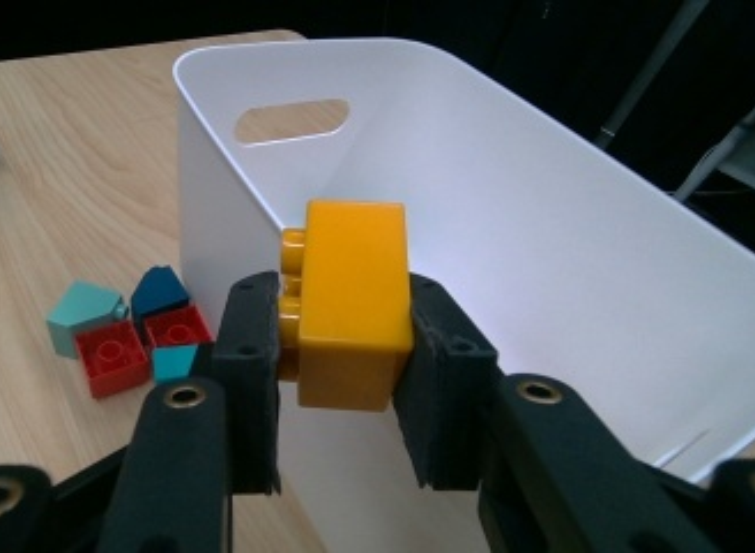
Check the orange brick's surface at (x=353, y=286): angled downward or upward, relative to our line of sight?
upward

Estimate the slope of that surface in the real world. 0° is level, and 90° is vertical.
12°

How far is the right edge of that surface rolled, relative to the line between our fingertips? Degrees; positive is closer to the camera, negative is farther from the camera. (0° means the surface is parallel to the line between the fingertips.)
1

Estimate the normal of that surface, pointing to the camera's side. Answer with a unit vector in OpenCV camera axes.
x=0.13, y=-0.60, z=-0.79

